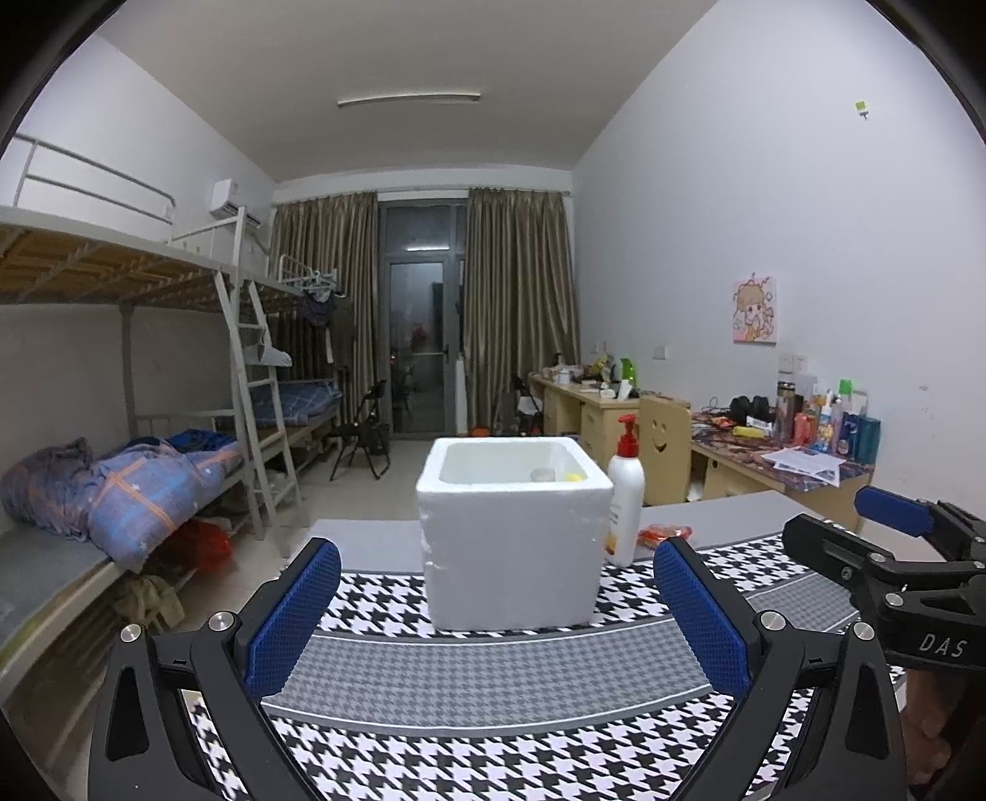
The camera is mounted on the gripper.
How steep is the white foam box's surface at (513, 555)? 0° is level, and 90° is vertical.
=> 89°
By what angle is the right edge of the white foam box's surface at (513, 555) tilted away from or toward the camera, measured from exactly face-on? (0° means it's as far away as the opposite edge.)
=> away from the camera by 6°
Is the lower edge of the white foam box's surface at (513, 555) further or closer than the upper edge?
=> further
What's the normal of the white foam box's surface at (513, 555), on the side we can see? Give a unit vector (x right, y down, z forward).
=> x=0.04, y=0.15, z=-0.99
